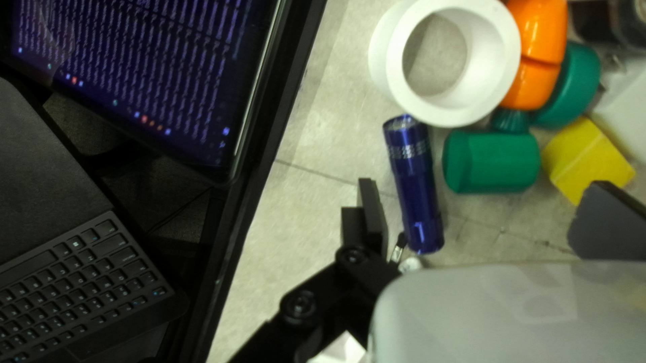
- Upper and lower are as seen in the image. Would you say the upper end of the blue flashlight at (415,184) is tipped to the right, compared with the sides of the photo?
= no
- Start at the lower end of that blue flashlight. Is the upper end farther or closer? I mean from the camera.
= closer
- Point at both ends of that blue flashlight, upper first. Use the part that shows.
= (403,114) and (427,254)
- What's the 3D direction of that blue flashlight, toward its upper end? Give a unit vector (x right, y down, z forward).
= x=-0.26, y=-0.87, z=-0.41
